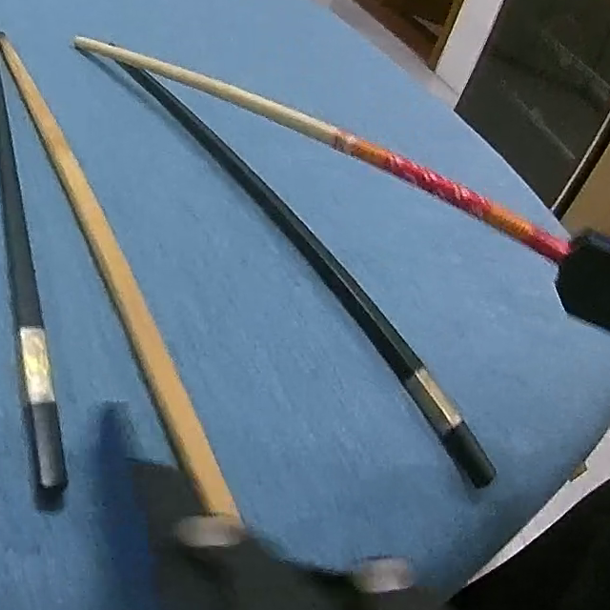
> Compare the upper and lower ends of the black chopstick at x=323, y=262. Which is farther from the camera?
Upper
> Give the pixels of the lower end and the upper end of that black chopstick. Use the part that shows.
x=490, y=484 and x=125, y=61
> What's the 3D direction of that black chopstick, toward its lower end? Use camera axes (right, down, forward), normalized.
[0.61, 0.73, -0.32]
